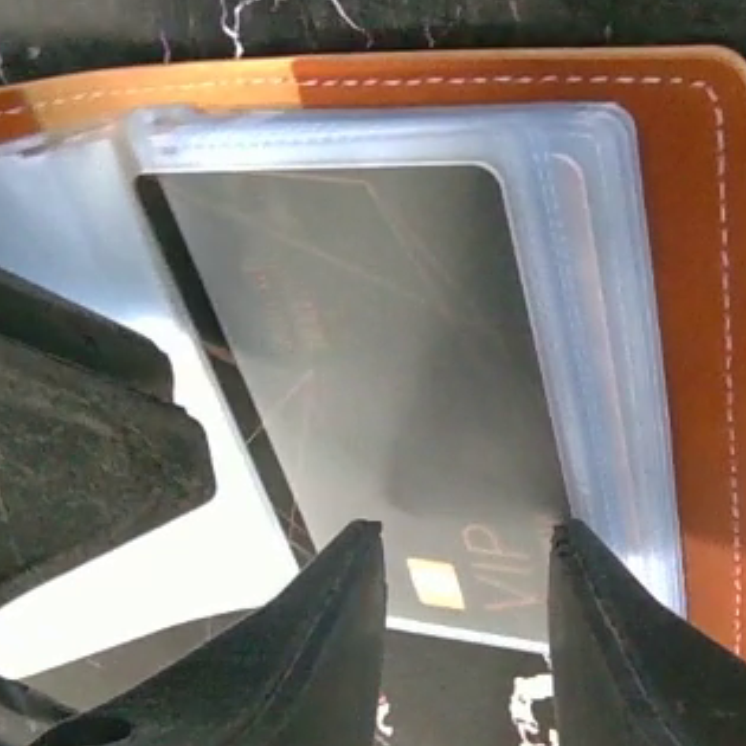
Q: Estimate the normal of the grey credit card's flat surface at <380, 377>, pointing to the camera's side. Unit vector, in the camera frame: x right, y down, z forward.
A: x=-0.43, y=0.60, z=-0.68
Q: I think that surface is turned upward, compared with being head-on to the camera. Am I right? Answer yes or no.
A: no
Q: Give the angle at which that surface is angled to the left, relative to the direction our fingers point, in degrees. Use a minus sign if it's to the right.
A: 22
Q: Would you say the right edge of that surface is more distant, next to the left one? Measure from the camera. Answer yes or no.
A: no
